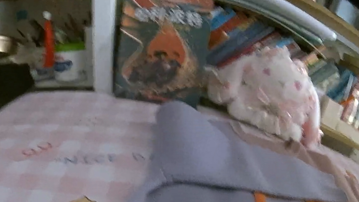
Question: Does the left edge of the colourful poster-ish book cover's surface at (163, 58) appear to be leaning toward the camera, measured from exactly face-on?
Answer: no

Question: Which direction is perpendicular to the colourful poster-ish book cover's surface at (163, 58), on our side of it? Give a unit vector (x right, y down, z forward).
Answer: x=-0.15, y=0.06, z=-0.99

